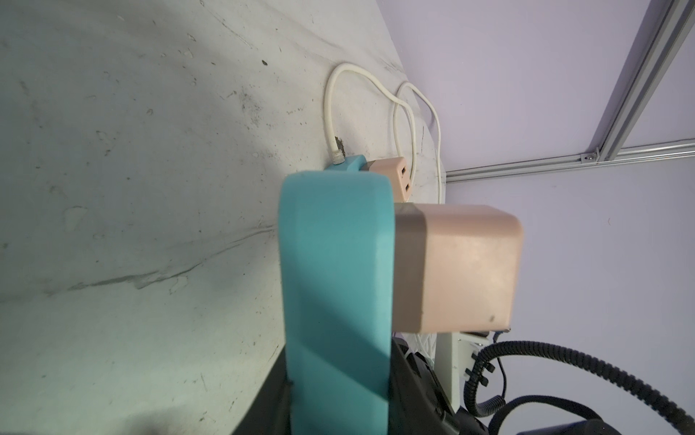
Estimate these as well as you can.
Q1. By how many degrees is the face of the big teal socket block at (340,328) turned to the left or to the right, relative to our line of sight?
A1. 1° right

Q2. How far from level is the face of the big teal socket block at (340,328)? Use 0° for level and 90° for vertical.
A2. 56°

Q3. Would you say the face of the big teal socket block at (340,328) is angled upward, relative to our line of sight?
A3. No

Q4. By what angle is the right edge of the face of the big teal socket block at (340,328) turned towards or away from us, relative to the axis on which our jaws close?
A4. 0°

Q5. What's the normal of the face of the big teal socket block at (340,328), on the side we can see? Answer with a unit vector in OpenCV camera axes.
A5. x=0.05, y=0.21, z=-0.98

